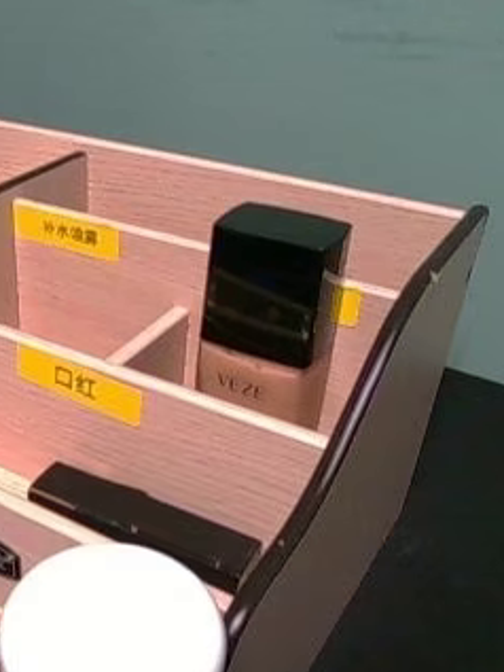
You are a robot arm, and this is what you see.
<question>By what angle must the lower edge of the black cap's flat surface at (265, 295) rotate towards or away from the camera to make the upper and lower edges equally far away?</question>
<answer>Turn it towards the camera by 23 degrees.</answer>
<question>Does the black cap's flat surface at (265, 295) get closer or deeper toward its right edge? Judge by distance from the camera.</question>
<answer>Closer.</answer>
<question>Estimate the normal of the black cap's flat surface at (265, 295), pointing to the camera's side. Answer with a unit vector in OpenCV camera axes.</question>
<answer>[-0.36, 0.40, -0.84]</answer>
